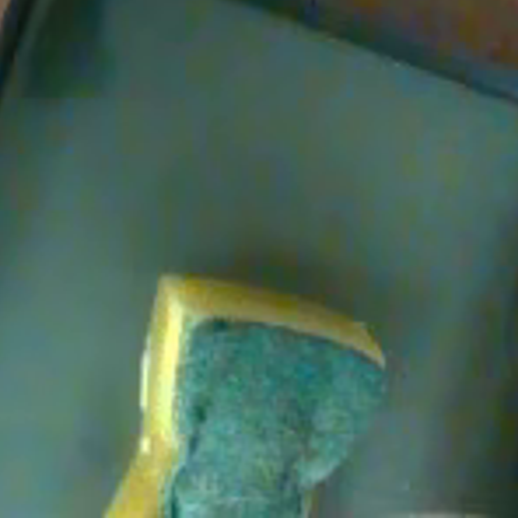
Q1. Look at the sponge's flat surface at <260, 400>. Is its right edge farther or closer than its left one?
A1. Farther

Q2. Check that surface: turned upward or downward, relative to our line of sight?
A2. Down

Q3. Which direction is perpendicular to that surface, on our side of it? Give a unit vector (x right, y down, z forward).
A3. (0.26, 0.31, -0.91)

